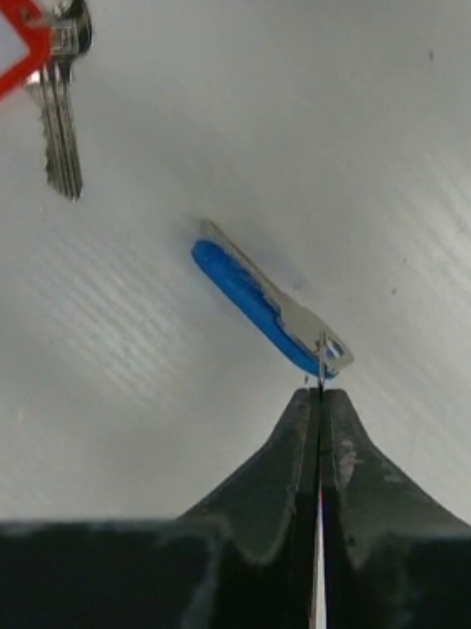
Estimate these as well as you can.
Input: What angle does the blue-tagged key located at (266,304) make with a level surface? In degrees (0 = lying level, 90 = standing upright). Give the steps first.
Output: Ends: left (191,234); right (340,372)
Axis, right to left (right, down, forward): x=-0.73, y=-0.67, z=-0.15
Up: x=0.00, y=0.21, z=-0.98
Result: 0 deg
